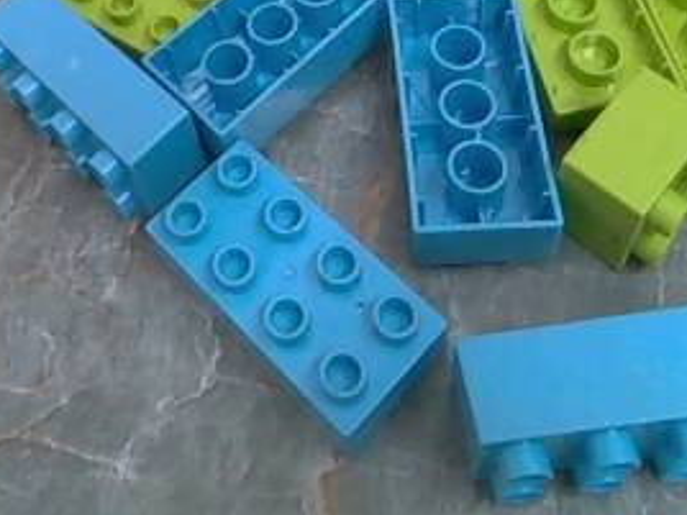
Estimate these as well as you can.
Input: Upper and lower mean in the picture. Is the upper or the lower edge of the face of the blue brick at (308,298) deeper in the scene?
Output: Upper
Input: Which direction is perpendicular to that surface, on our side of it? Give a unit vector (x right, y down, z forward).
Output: [-0.07, -0.36, -0.93]
